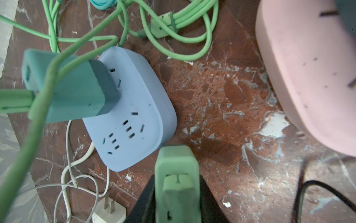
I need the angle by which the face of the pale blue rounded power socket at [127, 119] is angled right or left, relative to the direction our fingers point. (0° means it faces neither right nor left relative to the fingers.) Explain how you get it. Normal (right, down, forward): (-0.40, 0.15, -0.90)
Fingers: (-0.02, -0.45, 0.89)
Result: 26 deg left
